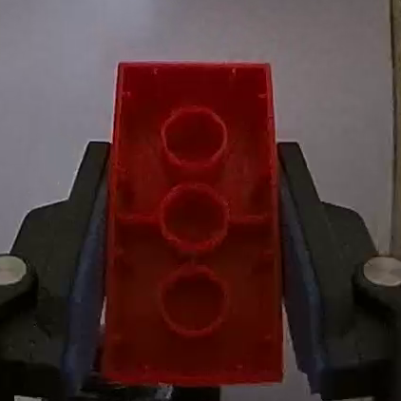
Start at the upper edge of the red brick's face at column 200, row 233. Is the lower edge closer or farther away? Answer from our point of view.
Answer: Closer
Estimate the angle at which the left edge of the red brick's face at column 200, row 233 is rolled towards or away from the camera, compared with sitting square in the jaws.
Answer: Away from the camera by 3 deg
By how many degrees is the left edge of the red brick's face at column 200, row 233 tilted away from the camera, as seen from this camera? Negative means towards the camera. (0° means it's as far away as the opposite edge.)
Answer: 1
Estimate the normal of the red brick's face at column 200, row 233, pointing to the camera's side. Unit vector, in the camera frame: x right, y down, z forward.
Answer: x=-0.03, y=-0.20, z=-0.98
